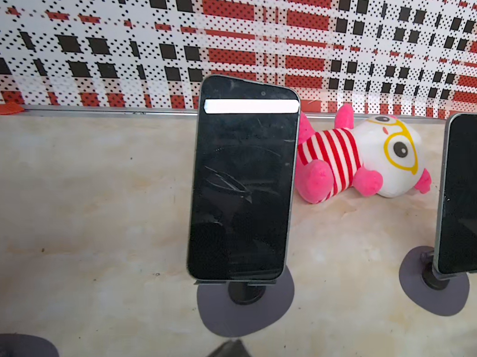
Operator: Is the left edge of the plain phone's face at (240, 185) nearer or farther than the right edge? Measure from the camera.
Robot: farther
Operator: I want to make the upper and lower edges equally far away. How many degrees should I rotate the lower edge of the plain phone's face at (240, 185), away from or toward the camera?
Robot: turn it toward the camera by 6°
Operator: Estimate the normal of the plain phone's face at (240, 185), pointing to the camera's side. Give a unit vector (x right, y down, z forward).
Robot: (-0.17, 0.08, -0.98)
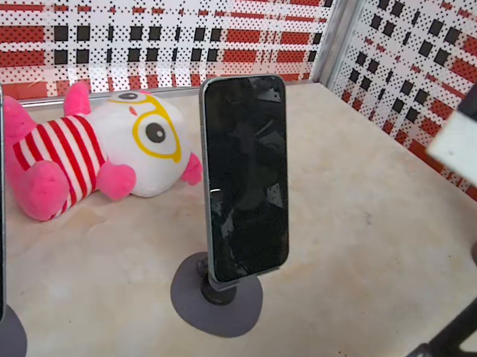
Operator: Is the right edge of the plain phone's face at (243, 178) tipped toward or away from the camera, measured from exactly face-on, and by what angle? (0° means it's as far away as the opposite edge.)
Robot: away from the camera by 31°
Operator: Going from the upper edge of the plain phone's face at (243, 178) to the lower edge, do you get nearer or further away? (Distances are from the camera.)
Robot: further away
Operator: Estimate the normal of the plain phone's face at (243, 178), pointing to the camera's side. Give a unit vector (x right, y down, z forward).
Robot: (0.49, 0.17, -0.85)
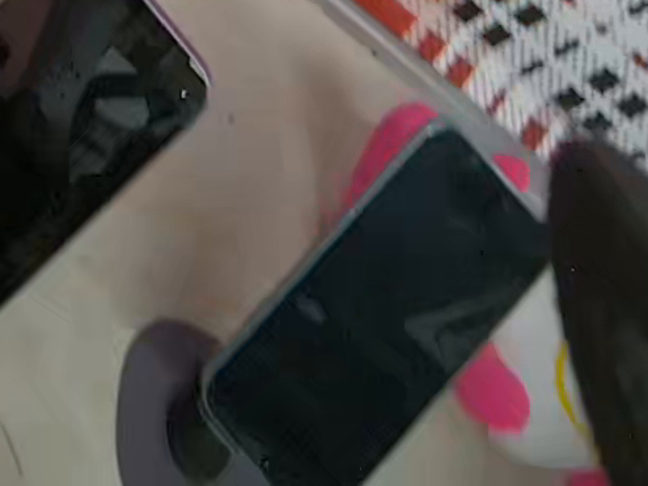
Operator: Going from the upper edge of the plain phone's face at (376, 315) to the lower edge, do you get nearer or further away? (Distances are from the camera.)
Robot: further away
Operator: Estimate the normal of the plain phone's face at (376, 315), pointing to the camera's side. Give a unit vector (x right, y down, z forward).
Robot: (0.21, 0.39, -0.90)
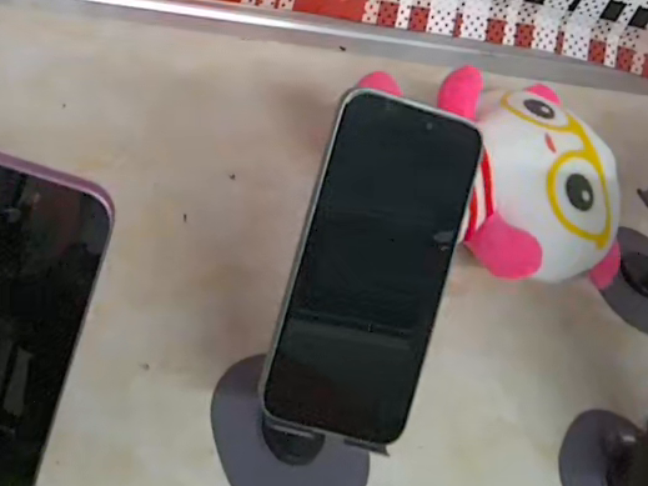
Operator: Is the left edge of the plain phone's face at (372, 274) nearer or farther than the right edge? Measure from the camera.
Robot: nearer
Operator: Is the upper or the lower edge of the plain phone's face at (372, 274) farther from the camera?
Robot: the lower edge
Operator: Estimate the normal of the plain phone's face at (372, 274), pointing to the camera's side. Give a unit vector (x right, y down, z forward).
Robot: (0.22, 0.31, -0.93)
